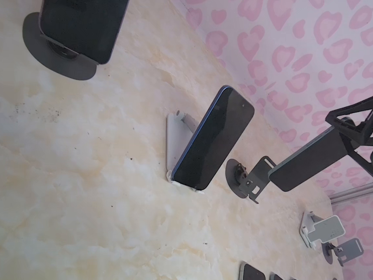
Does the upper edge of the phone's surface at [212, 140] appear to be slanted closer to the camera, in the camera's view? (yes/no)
yes
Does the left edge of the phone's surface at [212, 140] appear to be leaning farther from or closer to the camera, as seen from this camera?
closer
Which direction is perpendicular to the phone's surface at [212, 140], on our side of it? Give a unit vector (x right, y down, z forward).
[0.38, 0.41, -0.83]
